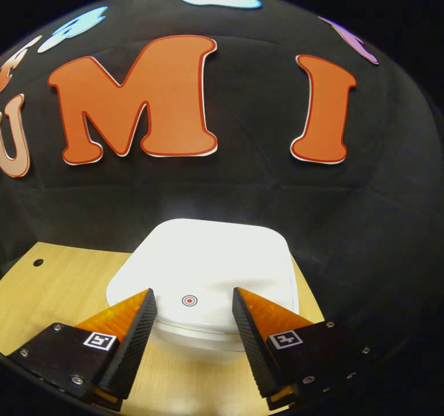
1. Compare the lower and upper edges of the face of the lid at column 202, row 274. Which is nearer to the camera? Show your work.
Normal (right, down, forward): [0.04, -0.93, -0.38]
Result: lower
